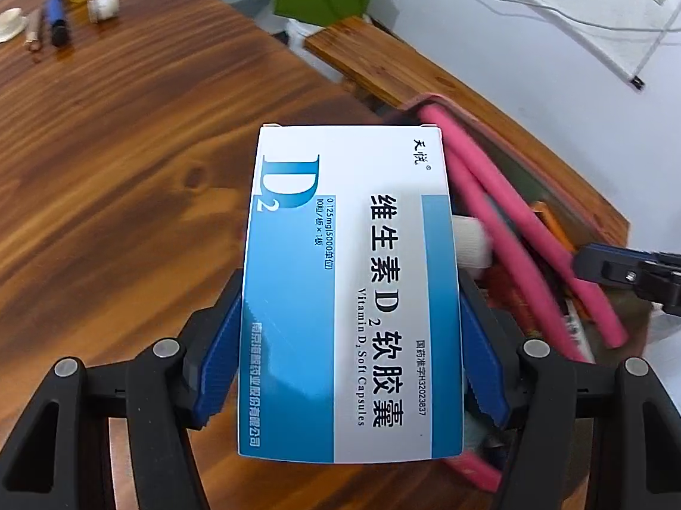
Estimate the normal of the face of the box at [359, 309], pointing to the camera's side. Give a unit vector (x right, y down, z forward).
x=-0.02, y=-0.27, z=-0.96
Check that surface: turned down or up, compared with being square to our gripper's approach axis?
Up.
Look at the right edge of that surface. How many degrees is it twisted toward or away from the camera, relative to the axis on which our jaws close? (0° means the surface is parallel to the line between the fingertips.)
1 degree toward.
